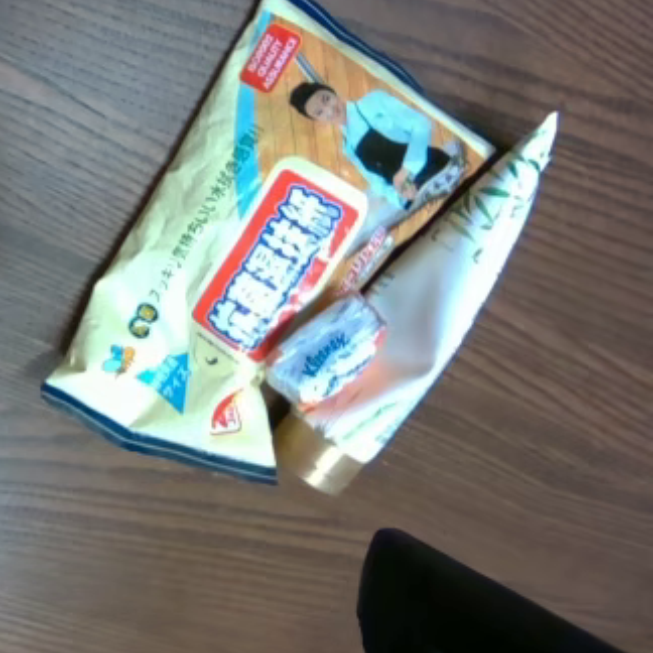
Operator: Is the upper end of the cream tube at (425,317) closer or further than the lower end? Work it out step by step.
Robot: Ends: upper (547,112); lower (321,491)
Axis, lower to upper (right, down, forward): x=0.46, y=-0.88, z=0.09
Result: Further
